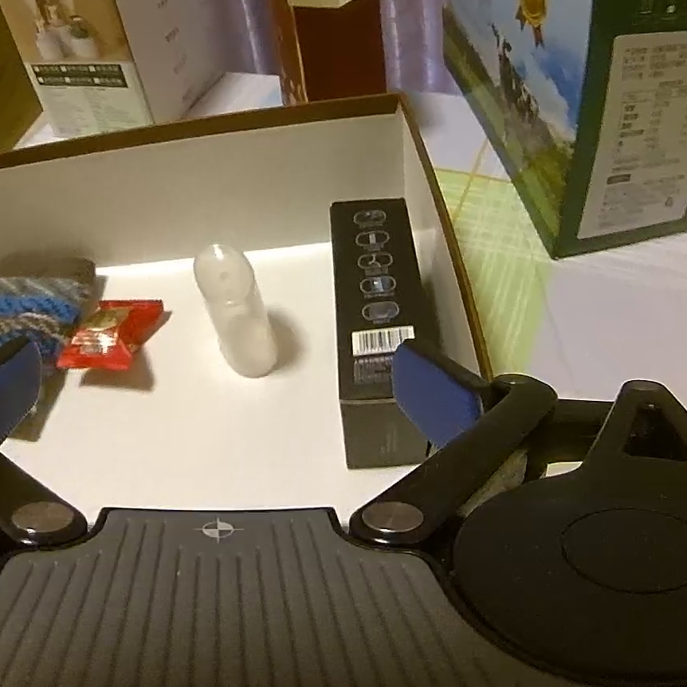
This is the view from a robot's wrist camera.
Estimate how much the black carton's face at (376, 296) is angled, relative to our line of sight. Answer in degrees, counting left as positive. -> 5
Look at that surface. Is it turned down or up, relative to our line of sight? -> up
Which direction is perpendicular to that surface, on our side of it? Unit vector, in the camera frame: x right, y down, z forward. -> (-0.10, -0.56, -0.82)
